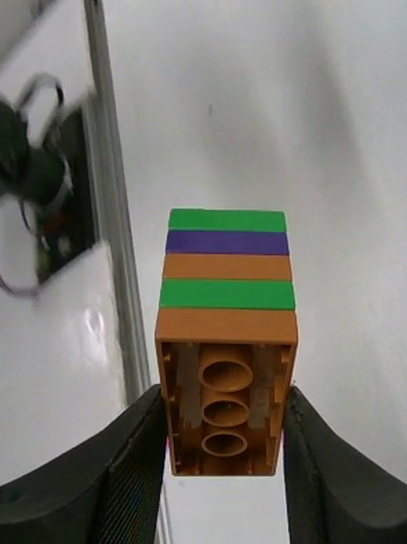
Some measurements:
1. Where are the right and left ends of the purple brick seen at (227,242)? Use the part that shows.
(288,244) and (166,241)
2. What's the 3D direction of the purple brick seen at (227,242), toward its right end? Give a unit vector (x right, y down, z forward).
[1.00, 0.02, -0.09]
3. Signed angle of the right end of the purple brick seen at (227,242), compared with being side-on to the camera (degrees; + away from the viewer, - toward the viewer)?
-3
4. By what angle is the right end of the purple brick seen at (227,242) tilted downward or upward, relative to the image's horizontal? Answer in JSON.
{"direction": "down", "degrees": 1}
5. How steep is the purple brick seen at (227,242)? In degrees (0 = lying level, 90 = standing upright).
38 degrees
